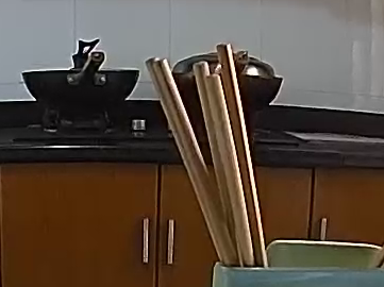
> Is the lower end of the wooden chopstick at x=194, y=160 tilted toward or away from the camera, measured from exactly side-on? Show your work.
Ends: lower x=231, y=264; upper x=154, y=57
Axis, upper to lower (right, down, forward): (0.34, 0.92, 0.22)
Result: away
